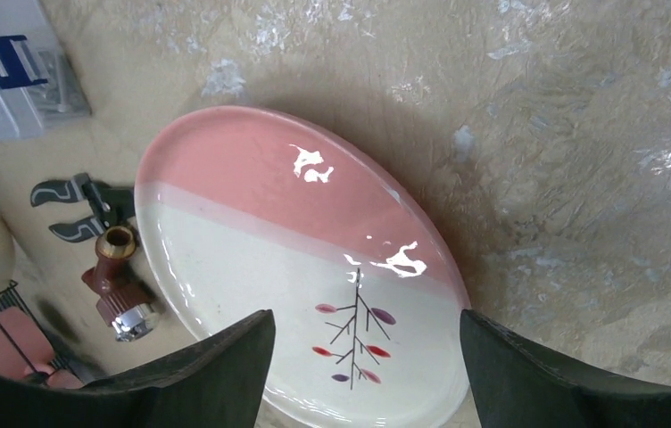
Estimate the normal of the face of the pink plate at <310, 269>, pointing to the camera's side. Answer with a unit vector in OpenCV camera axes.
[-0.51, 0.45, -0.73]
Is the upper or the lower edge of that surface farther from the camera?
The lower edge.
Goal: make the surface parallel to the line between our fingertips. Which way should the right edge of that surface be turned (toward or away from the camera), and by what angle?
Turn it 27 degrees away from the camera.
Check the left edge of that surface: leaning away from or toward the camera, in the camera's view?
Away from the camera.
